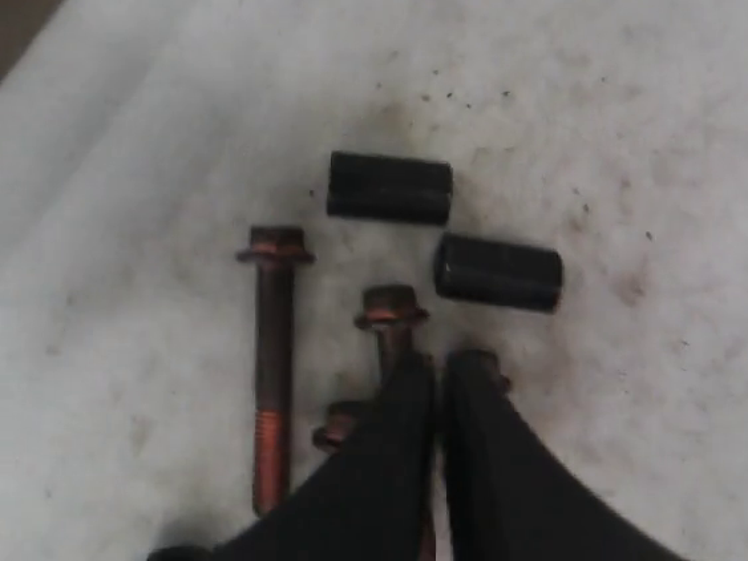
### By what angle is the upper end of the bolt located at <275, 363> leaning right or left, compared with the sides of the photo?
2 degrees right

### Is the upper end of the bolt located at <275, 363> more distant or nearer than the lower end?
nearer

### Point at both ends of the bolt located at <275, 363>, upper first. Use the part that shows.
<279, 227> and <269, 514>

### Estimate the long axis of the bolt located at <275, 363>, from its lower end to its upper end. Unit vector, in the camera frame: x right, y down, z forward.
(0.02, -1.00, -0.08)

